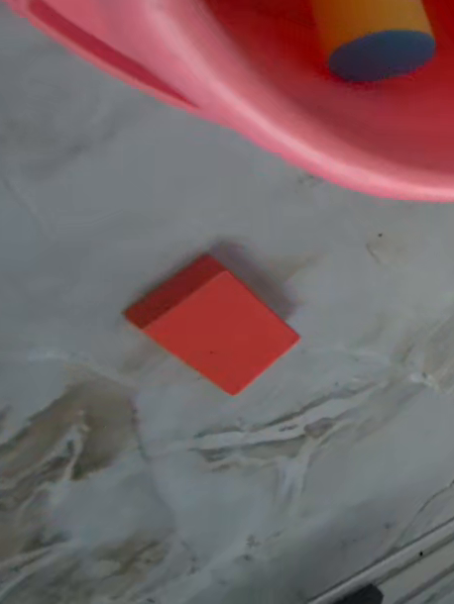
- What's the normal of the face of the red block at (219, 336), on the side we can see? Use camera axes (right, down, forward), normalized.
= (0.45, 0.50, -0.74)
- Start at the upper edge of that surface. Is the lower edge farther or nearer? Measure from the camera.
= farther
